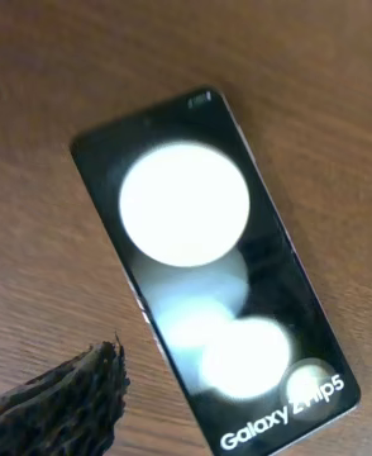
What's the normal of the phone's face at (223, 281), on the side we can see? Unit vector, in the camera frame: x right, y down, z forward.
(-0.14, -0.12, -0.98)
